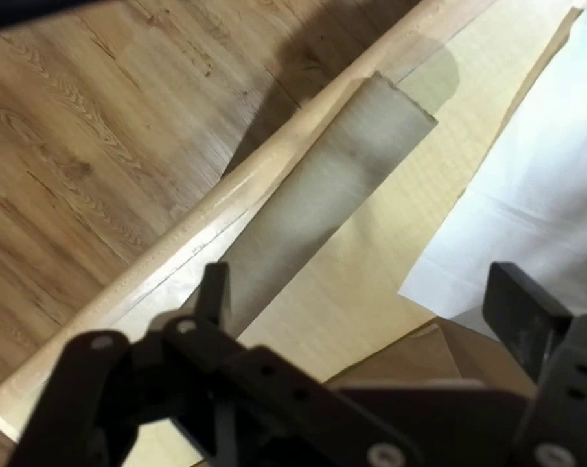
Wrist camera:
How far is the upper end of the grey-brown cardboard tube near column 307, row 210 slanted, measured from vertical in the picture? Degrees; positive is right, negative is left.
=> 40
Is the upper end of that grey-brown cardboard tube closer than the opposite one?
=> Yes.
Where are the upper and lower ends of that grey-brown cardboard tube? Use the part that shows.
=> column 404, row 94 and column 214, row 320
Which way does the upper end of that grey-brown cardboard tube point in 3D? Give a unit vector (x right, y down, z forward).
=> (0.55, -0.65, -0.52)
